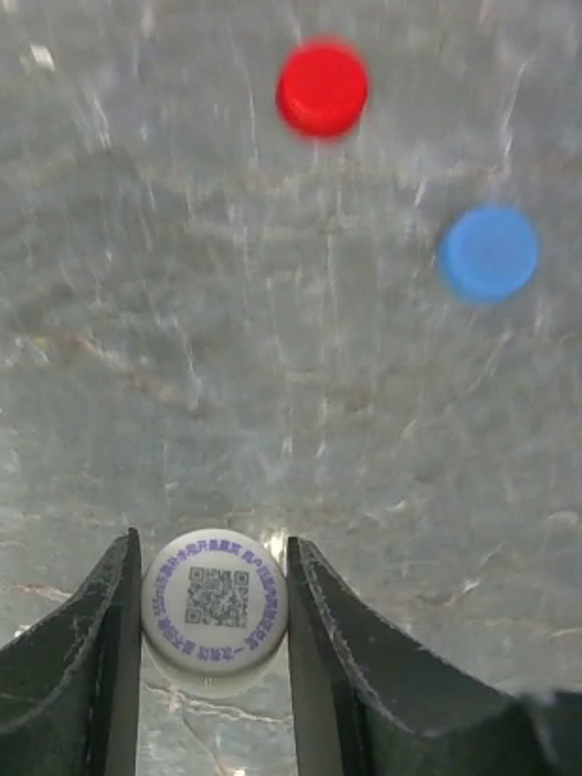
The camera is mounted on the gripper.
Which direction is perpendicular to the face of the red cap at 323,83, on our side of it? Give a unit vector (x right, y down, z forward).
x=0.02, y=-0.11, z=-0.99

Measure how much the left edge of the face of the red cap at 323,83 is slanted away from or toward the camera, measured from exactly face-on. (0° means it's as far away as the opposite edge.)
toward the camera by 3 deg

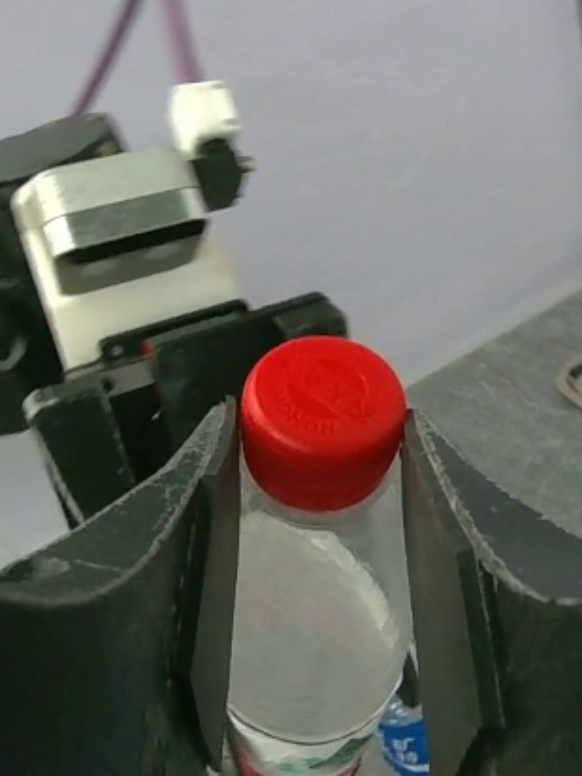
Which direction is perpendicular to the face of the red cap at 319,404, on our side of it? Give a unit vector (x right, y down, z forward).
x=0.04, y=-0.62, z=-0.78

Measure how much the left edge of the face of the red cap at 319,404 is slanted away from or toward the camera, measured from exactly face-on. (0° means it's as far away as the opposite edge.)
toward the camera by 5 deg

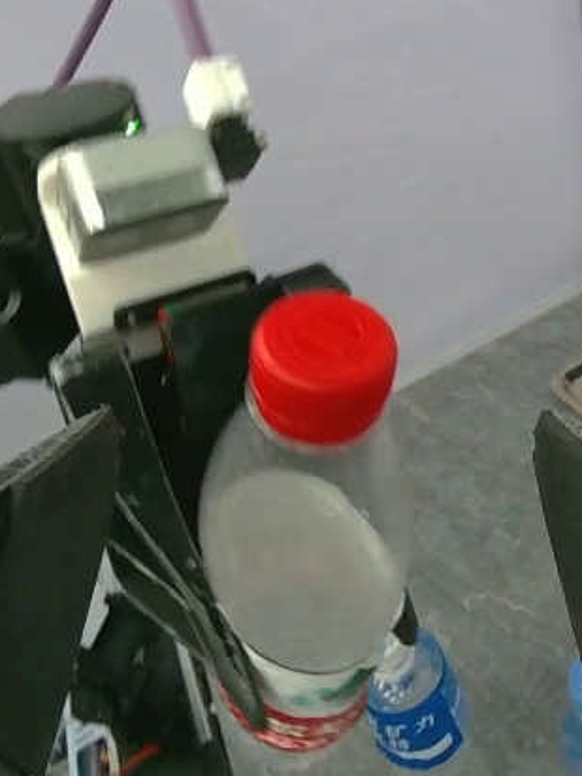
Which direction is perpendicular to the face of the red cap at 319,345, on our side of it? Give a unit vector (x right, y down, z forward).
x=-0.07, y=-0.61, z=-0.79

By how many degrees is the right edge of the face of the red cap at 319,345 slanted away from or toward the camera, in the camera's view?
toward the camera by 3 deg

